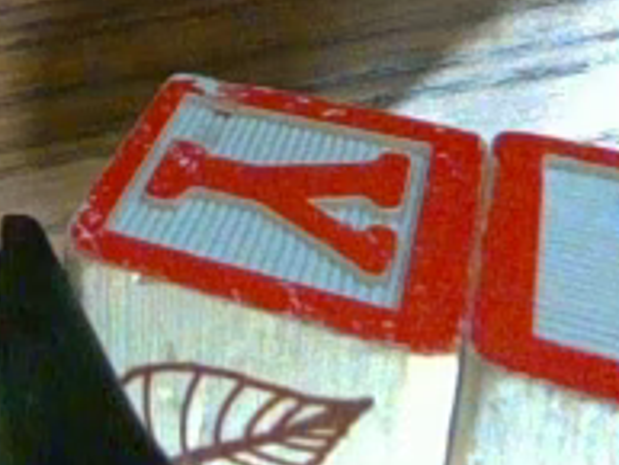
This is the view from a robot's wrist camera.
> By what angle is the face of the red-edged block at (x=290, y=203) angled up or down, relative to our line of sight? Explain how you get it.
Normal (right, down, forward): x=0.10, y=-0.74, z=-0.67
Result: 49° up
